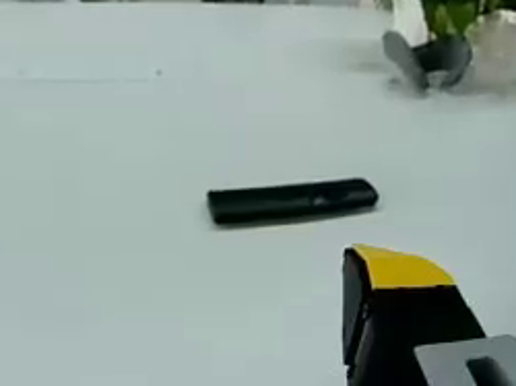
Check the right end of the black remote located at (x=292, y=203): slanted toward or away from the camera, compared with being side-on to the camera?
away from the camera
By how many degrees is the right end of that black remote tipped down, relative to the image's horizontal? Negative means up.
-6
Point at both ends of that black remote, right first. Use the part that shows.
(x=376, y=192) and (x=207, y=208)
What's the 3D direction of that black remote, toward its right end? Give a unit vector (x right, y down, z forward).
(0.95, -0.04, 0.31)
